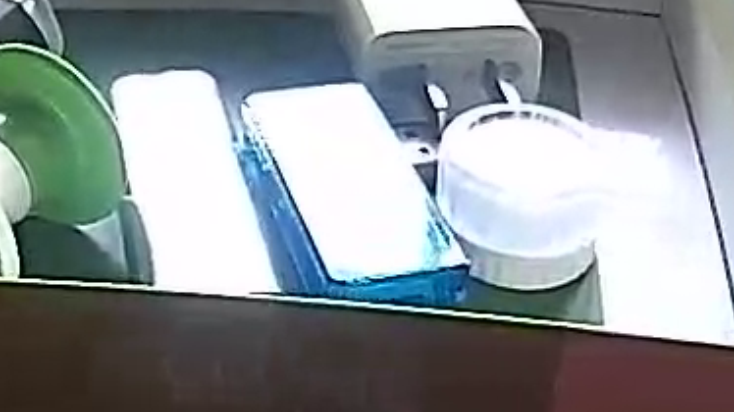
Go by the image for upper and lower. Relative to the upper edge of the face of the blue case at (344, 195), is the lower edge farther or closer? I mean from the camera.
Closer.
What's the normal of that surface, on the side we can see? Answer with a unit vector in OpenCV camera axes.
(0.06, -0.79, -0.61)
